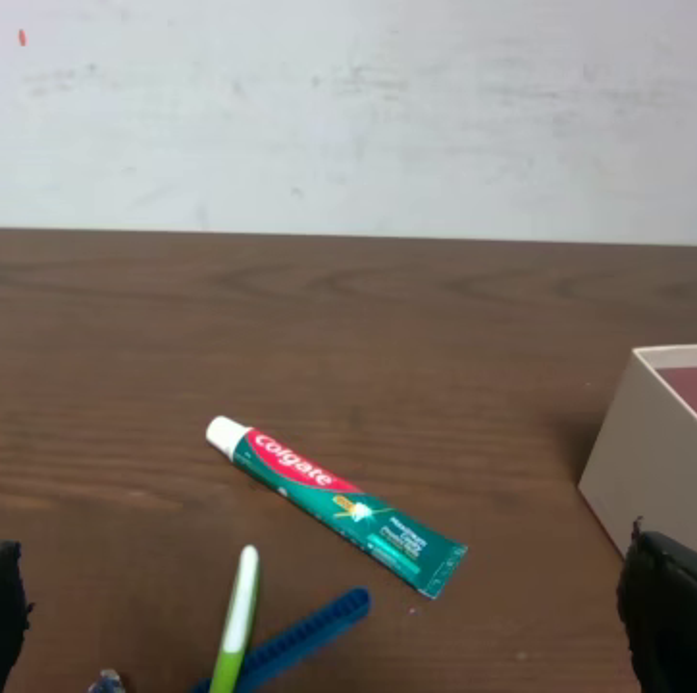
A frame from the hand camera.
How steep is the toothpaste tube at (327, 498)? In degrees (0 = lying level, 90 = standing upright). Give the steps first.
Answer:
Ends: right (452, 576); left (210, 424)
Axis, left to right (right, down, forward): (0.83, 0.42, -0.37)
Up: (0.08, -0.84, -0.54)
Result: 5 degrees
